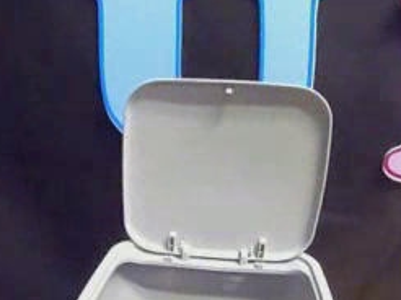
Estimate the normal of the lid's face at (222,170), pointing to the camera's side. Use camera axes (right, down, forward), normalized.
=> x=-0.03, y=0.31, z=-0.95
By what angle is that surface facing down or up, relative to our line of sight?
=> down by 21 deg
